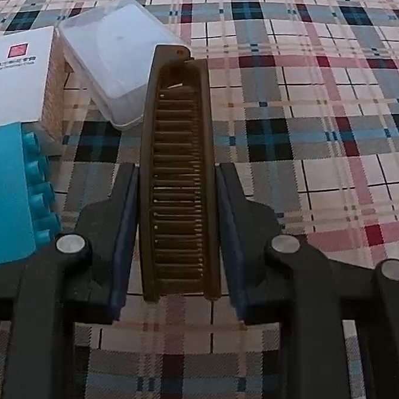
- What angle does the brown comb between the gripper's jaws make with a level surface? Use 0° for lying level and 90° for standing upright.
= 8°.
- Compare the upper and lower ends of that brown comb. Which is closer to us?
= Lower.
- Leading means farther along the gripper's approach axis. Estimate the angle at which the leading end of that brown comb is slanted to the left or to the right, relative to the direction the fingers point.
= 0°.
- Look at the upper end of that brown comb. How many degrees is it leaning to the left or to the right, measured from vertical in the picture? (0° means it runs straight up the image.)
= 0°.
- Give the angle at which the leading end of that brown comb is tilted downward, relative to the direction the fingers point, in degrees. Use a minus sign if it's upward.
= -37
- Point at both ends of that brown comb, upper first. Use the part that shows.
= column 178, row 44 and column 179, row 301
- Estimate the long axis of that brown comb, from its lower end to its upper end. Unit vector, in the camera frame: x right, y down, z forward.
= [-0.03, -0.94, 0.34]
